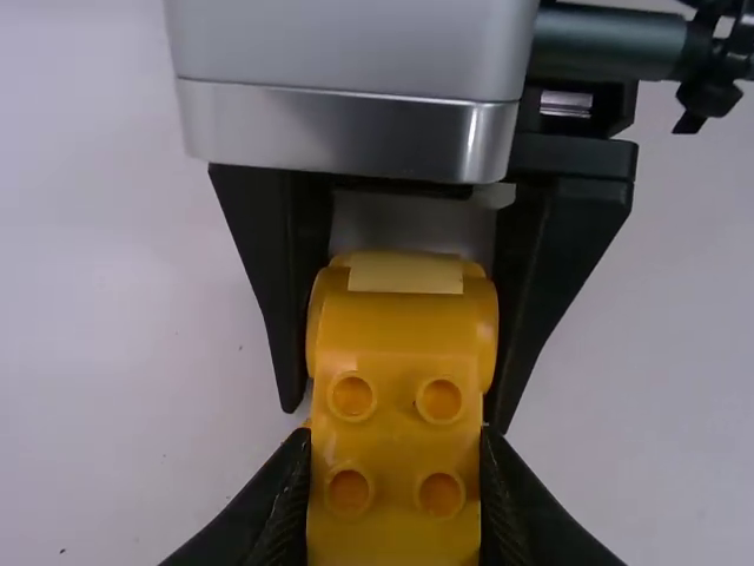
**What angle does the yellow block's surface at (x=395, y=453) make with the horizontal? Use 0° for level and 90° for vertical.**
5 degrees

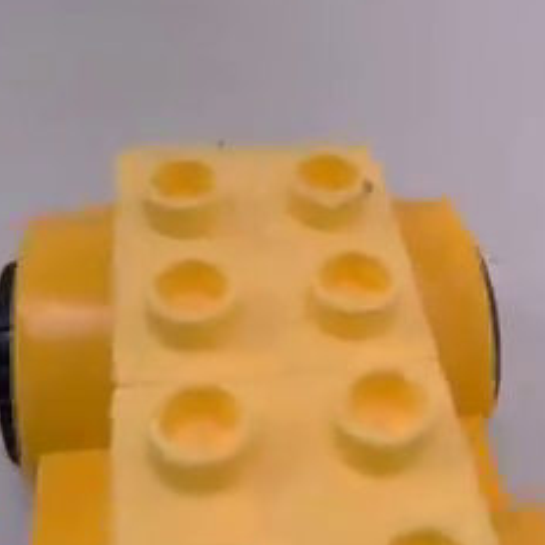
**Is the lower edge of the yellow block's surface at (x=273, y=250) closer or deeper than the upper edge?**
Closer

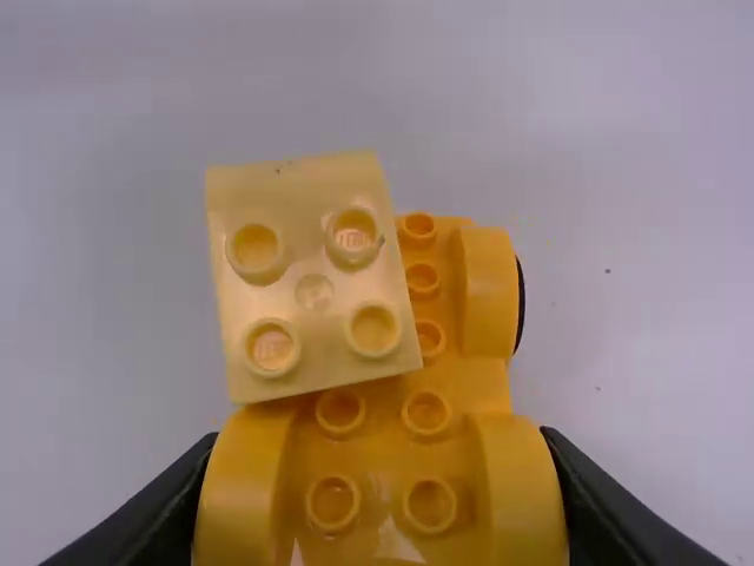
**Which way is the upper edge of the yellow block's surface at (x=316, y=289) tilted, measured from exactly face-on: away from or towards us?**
Away

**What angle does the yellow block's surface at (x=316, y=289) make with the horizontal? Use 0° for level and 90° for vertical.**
20 degrees

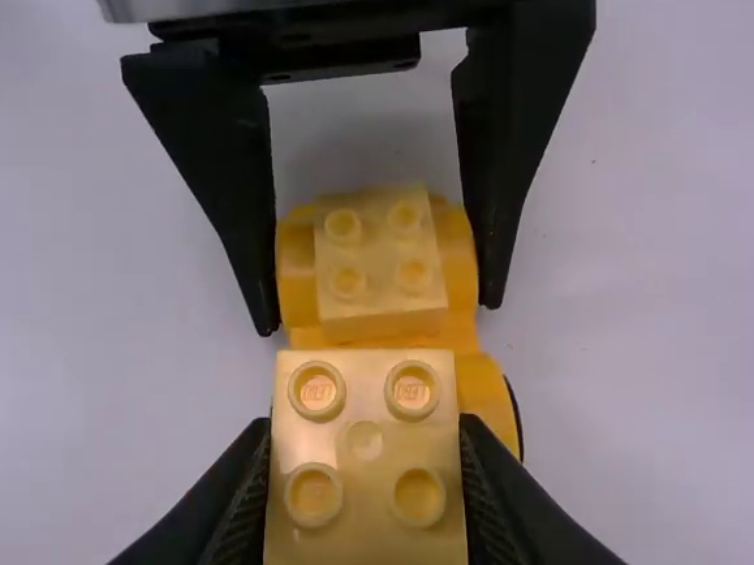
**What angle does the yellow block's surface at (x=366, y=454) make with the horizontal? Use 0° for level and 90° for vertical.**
2 degrees

